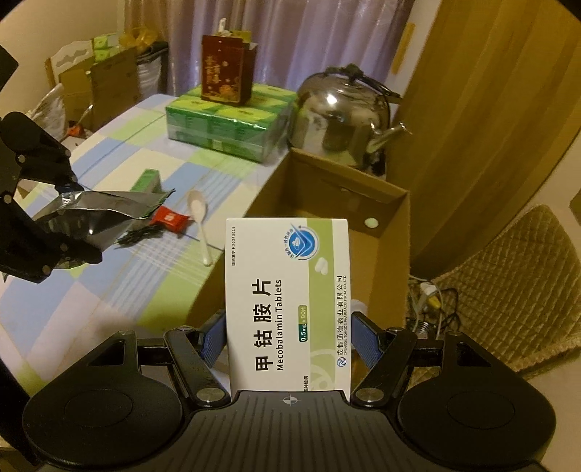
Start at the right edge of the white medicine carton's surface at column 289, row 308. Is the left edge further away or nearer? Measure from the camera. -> Nearer
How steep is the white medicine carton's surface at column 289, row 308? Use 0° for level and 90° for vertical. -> 27°
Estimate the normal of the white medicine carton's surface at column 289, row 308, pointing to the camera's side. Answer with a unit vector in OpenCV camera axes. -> x=0.14, y=-0.19, z=-0.97
